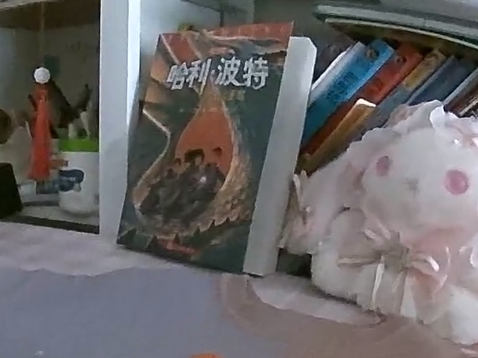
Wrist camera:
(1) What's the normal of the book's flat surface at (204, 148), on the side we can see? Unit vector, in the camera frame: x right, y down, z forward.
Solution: x=-0.60, y=-0.21, z=-0.77
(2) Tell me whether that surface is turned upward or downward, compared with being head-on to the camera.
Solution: Up.
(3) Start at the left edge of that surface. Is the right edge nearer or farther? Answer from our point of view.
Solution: Nearer.
